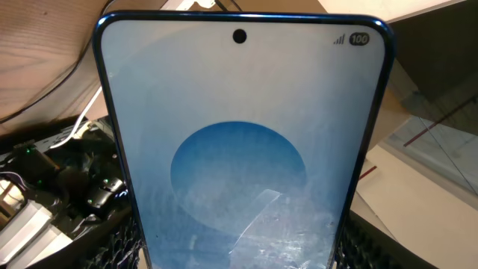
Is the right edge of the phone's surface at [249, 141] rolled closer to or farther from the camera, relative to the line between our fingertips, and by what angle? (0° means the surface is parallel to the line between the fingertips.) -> closer to the camera by 2°
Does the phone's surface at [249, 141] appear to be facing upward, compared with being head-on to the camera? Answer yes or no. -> no
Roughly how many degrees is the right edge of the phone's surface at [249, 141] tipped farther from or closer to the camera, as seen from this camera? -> 0°
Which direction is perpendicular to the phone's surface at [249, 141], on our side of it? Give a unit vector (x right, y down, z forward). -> [-0.04, 0.41, -0.91]
